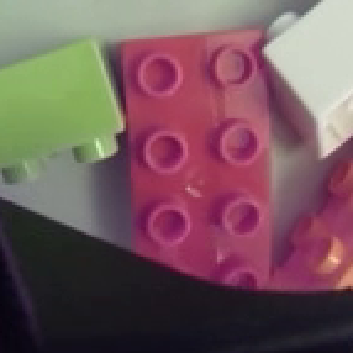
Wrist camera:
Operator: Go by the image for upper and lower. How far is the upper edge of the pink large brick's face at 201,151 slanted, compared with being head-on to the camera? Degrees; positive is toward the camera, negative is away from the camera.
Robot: 11
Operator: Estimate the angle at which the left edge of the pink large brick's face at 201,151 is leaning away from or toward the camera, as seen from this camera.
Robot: Toward by 5 deg
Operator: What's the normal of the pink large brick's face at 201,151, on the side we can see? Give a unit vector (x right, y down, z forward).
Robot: x=0.04, y=0.22, z=-0.97
